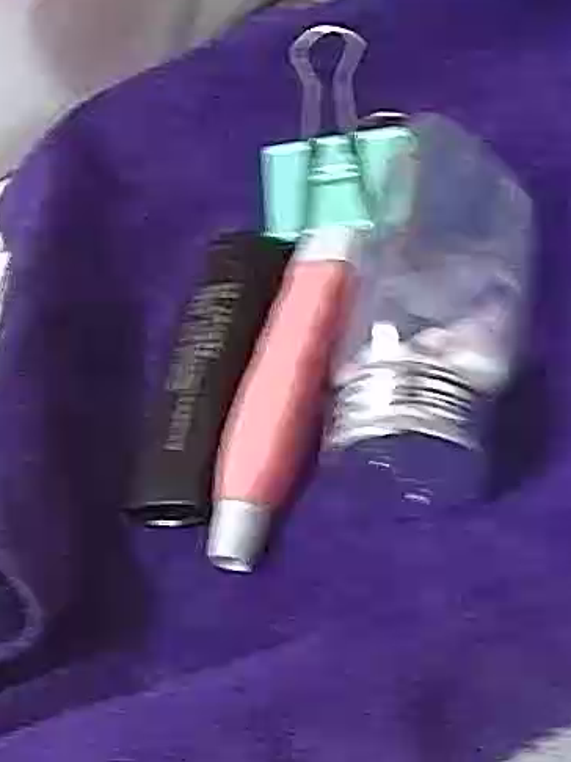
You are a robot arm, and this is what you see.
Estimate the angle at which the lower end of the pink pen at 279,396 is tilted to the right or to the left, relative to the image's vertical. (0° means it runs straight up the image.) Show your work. Ends: lower 230,569; upper 341,227
Result: To the left by 18 degrees.
